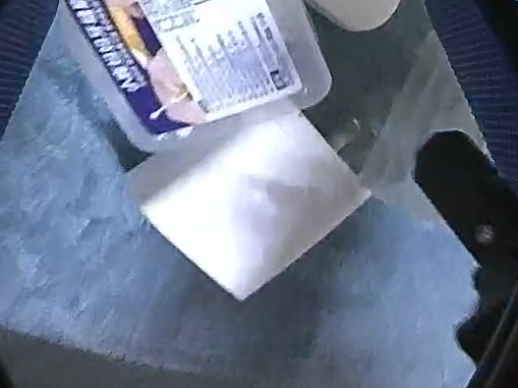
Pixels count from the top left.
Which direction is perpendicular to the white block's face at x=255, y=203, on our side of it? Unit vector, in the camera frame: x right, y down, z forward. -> (0.32, 0.39, -0.87)
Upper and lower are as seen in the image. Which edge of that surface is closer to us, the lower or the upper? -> The upper edge
